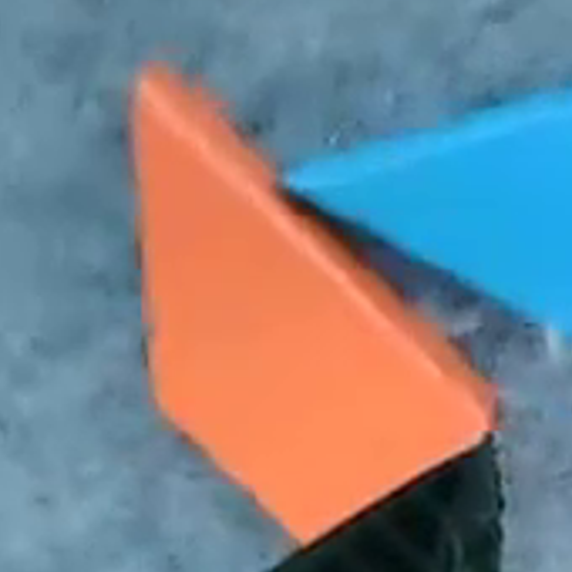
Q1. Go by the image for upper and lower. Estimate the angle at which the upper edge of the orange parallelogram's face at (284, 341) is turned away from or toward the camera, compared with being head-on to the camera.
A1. 18° toward

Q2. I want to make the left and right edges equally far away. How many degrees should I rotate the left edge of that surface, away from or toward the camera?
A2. Turn it 11° toward the camera

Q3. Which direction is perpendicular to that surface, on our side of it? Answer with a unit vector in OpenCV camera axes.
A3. (-0.17, 0.26, -0.95)

